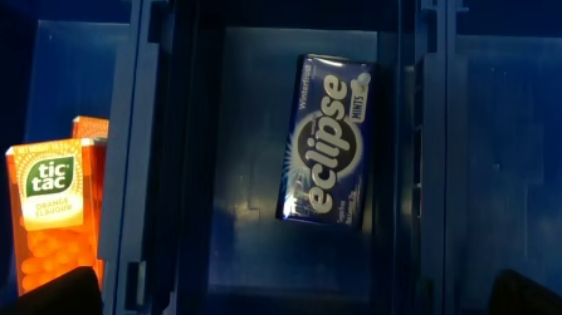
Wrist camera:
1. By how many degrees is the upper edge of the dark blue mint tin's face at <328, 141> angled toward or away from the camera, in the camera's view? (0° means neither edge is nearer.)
away from the camera by 6°
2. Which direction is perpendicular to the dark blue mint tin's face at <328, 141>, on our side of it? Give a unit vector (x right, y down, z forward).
[-0.09, -0.07, -0.99]
